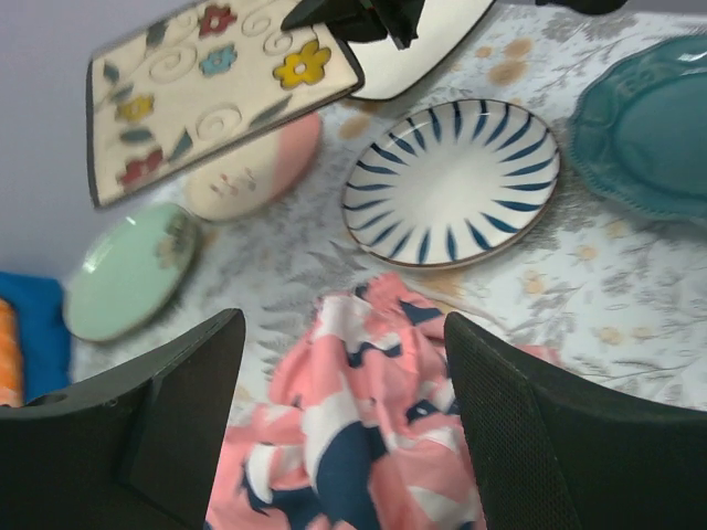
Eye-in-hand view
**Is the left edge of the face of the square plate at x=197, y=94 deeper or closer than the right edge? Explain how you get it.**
Normal (right, down, forward): [-0.20, -0.49, -0.85]
Result: Deeper.

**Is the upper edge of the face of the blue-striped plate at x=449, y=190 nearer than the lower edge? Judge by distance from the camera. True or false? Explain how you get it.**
Normal (right, down, forward): [-0.39, -0.52, -0.76]
Result: False.

